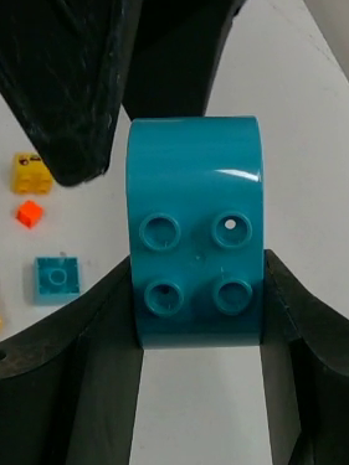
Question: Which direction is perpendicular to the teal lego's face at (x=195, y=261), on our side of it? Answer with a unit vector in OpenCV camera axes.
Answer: x=-0.09, y=0.27, z=-0.96

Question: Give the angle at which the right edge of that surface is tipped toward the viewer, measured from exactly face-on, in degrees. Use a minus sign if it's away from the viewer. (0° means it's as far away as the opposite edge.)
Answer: 3

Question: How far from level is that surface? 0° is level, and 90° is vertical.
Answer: 53 deg

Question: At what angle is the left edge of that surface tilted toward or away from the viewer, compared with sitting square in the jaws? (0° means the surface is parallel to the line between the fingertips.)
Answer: 0 deg

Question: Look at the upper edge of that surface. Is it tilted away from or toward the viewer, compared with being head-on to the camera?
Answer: Toward the viewer

